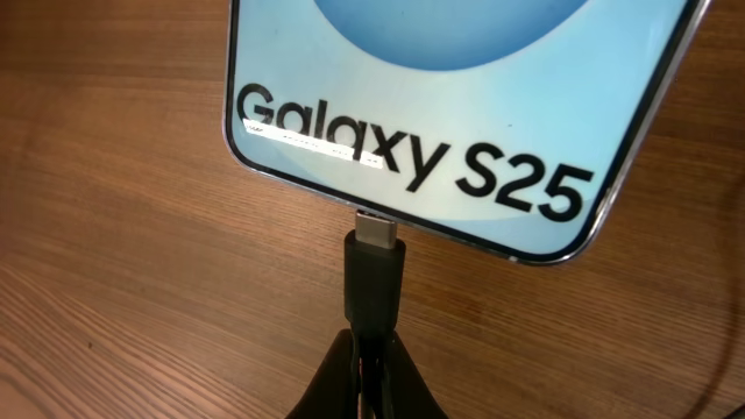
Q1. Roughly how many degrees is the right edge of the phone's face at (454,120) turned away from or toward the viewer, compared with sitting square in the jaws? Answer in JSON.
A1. {"direction": "toward", "degrees": 20}

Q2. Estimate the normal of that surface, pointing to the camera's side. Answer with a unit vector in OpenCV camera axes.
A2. (-0.34, 0.23, -0.91)

